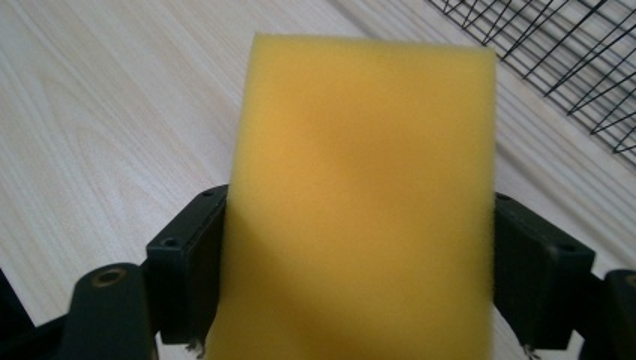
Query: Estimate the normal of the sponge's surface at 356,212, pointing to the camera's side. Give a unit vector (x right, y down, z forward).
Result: (-0.05, -0.12, -0.99)
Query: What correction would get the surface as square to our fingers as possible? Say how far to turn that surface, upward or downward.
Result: turn it 25° downward
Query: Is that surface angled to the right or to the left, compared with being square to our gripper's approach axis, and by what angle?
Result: 4° to the left
